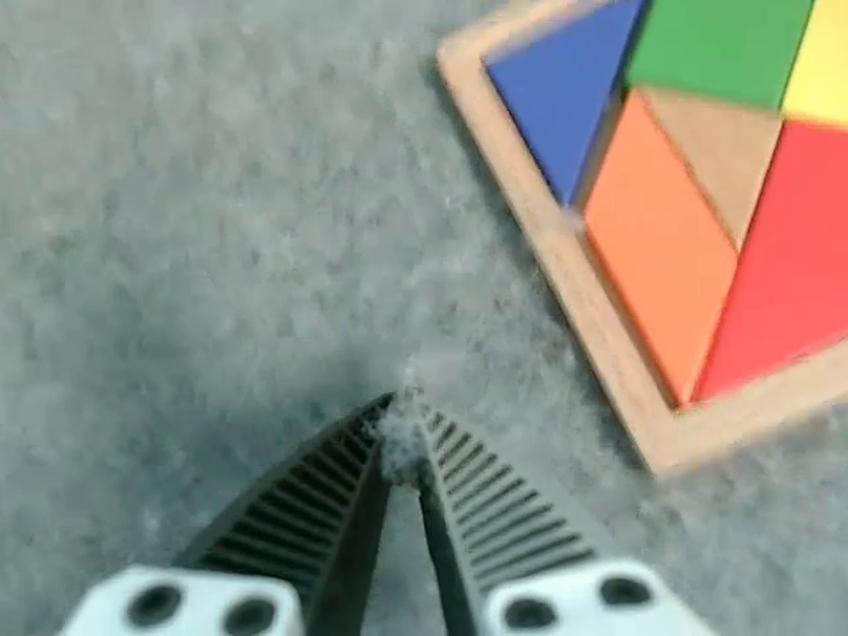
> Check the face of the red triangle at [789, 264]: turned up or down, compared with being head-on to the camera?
up
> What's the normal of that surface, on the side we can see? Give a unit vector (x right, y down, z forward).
x=-0.25, y=-0.23, z=-0.94
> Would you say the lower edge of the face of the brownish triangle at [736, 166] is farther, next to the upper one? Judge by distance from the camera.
nope
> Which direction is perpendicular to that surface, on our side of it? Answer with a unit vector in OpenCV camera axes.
x=-0.31, y=-0.27, z=-0.91
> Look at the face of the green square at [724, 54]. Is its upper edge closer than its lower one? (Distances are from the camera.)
nope
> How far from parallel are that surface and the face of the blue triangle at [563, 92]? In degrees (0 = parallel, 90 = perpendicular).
1 degree
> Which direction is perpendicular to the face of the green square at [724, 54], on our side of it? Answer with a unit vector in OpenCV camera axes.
x=-0.23, y=-0.25, z=-0.94
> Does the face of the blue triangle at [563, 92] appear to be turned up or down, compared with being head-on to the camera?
up
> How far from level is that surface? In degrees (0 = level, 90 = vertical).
2 degrees
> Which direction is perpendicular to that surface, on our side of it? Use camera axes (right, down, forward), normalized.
x=-0.25, y=-0.26, z=-0.93
